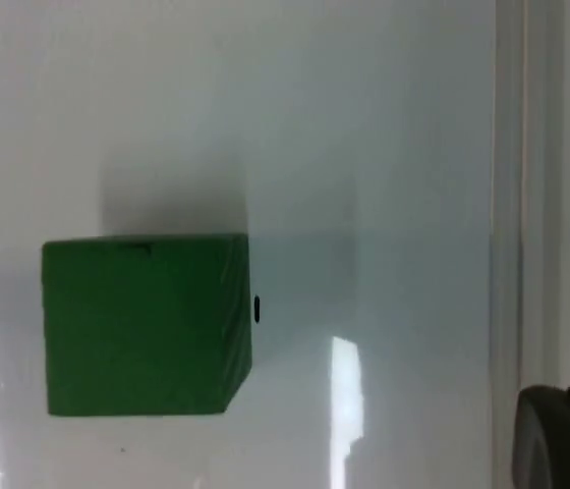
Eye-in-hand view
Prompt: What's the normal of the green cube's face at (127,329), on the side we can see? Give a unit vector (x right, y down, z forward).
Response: [-0.17, 0.04, -0.99]

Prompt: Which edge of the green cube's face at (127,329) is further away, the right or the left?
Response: the left edge

